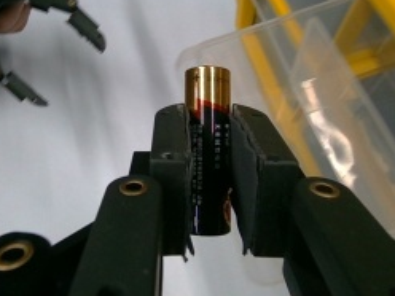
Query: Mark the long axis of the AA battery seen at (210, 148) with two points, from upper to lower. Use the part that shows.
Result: (207, 65) and (214, 234)
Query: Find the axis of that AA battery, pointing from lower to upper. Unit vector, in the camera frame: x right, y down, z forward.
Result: x=-0.03, y=-1.00, z=0.07
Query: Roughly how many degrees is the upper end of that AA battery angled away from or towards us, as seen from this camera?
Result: Away by 4°.
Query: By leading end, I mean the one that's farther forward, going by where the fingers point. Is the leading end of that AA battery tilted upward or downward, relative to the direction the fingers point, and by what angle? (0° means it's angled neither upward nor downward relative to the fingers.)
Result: Up by 61°.
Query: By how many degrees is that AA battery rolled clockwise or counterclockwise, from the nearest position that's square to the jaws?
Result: CCW by 2°.
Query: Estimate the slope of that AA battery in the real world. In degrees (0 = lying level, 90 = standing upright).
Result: 15°.
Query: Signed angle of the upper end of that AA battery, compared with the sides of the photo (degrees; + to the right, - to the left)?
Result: -2
